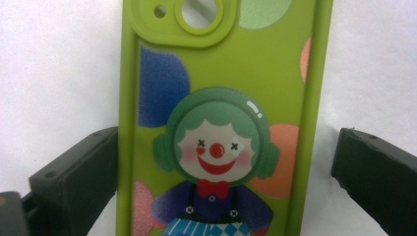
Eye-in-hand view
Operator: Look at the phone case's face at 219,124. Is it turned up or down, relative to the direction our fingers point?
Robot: Up.
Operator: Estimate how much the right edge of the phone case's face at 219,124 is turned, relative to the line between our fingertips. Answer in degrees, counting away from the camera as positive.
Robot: 0
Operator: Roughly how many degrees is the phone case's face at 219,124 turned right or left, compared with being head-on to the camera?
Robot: Right by 3 deg.
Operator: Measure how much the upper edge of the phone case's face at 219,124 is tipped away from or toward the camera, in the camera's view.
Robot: Toward the camera by 9 deg.
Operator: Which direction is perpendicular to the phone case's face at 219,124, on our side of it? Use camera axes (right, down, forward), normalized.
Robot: (0.01, 0.12, -0.99)
